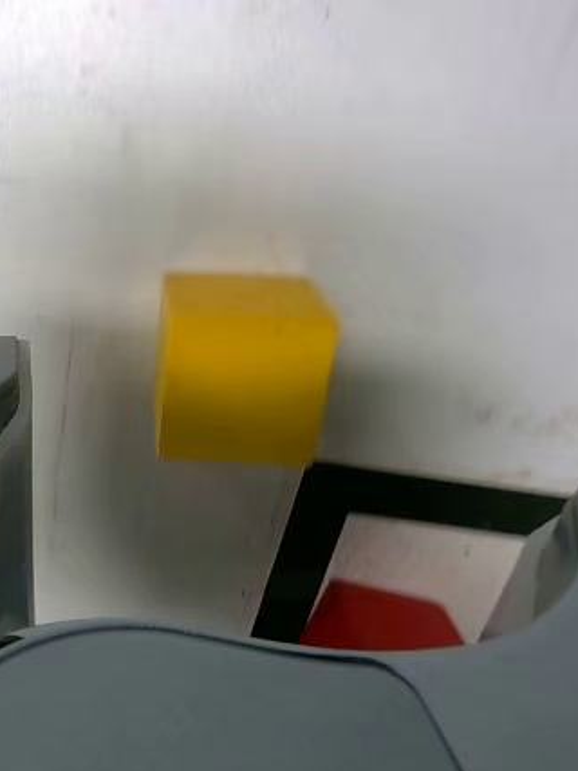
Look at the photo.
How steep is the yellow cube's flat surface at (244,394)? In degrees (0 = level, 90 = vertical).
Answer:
3°
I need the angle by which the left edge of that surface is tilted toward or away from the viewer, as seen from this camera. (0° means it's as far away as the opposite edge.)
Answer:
8° toward
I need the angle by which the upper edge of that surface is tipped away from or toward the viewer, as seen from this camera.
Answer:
21° toward
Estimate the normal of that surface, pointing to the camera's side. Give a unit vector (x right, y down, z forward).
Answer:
[0.18, 0.35, -0.92]
